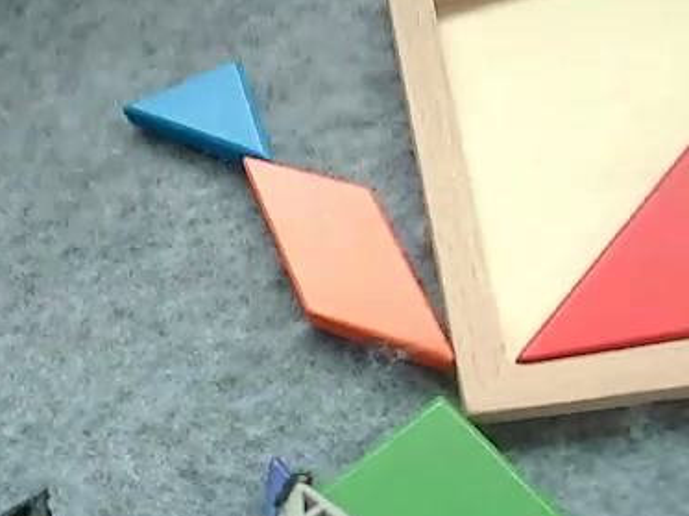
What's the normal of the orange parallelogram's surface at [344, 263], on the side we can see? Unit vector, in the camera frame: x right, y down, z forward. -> (-0.08, -0.47, -0.88)
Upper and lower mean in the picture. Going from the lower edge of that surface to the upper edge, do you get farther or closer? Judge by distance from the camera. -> Farther.
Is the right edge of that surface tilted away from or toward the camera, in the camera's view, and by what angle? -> Toward the camera by 5 degrees.
